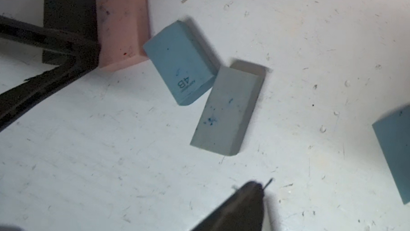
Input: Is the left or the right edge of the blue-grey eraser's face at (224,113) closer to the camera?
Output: right
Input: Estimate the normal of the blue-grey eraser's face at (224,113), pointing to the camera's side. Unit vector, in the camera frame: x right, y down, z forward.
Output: x=-0.53, y=-0.06, z=-0.84
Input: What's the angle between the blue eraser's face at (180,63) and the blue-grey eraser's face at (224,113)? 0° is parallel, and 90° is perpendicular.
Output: 1°
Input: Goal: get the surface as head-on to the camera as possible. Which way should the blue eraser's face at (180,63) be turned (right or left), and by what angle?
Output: turn it right by 37°
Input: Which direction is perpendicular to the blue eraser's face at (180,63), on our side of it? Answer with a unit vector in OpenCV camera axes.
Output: x=-0.55, y=-0.04, z=-0.83
